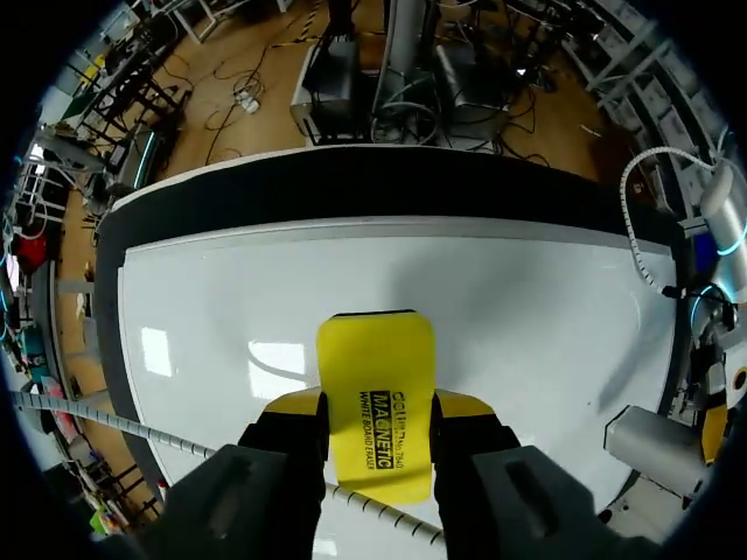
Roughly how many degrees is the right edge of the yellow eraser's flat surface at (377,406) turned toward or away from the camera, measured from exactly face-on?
Toward by 2°.
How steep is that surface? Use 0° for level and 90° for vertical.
2°.
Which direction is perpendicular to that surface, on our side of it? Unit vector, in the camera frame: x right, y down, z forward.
x=-0.05, y=-0.08, z=-1.00
